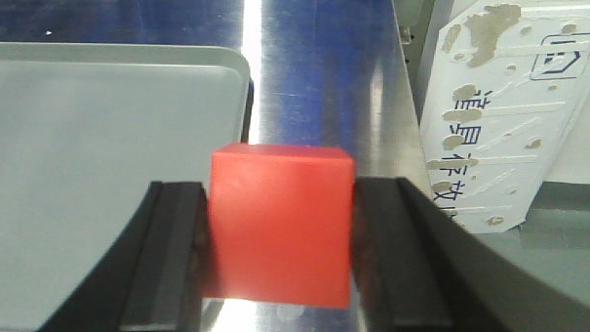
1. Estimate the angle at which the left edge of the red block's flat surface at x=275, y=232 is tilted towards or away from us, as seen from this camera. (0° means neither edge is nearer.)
Away from us by 4 degrees
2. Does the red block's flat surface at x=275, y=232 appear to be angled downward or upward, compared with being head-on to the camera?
Downward
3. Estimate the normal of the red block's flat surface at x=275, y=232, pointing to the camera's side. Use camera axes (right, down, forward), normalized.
x=-0.03, y=0.22, z=-0.98
